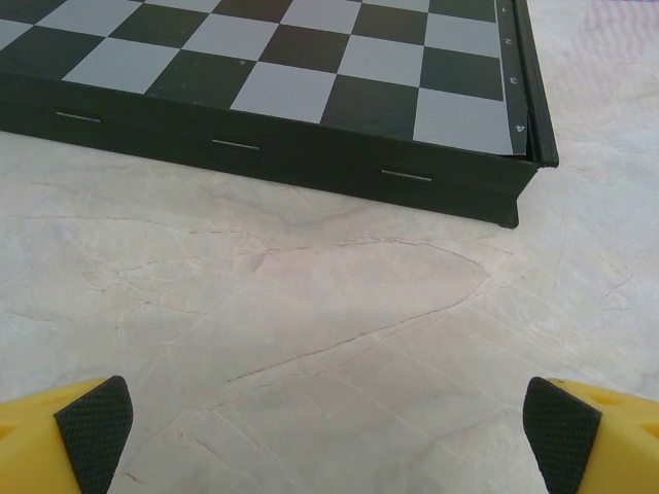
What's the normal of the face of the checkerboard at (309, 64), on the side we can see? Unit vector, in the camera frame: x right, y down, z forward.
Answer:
(0.06, -0.59, -0.81)
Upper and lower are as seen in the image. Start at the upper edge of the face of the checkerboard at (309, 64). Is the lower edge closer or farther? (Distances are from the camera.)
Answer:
closer
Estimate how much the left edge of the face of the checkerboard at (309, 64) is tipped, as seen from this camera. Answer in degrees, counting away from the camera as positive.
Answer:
-3
